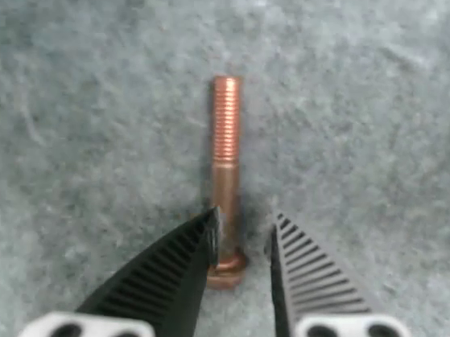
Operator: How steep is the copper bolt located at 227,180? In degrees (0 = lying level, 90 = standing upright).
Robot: 5 degrees
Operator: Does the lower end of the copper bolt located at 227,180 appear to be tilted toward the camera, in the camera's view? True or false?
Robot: false
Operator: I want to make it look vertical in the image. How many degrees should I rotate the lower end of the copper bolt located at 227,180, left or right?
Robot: turn it left by 2 degrees
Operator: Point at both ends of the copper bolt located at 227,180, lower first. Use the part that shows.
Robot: 232,288 and 223,75
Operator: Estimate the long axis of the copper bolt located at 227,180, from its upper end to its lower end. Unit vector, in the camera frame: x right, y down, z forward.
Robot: [0.04, 0.97, 0.23]
